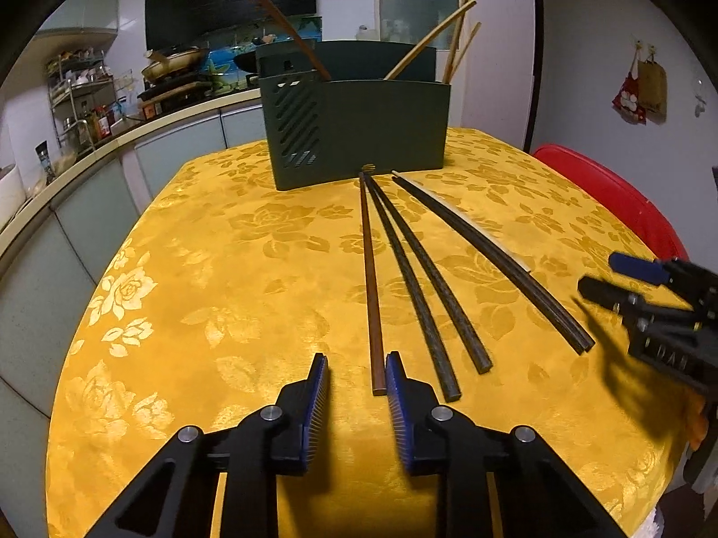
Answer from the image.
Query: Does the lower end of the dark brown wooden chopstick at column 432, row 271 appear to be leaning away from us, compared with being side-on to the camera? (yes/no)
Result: no
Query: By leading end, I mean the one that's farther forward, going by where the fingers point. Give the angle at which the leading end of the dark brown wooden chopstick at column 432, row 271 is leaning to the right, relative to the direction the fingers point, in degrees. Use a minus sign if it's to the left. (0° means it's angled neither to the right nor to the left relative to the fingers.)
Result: -13
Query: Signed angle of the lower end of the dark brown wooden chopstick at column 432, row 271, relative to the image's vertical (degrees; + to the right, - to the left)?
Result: 32
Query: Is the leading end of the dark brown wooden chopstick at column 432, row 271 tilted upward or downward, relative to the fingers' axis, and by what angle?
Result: 29° up
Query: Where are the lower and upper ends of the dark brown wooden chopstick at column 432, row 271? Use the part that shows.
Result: column 487, row 371 and column 368, row 175
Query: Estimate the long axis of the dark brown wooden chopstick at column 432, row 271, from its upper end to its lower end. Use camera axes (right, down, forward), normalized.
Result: (0.21, 0.62, -0.76)
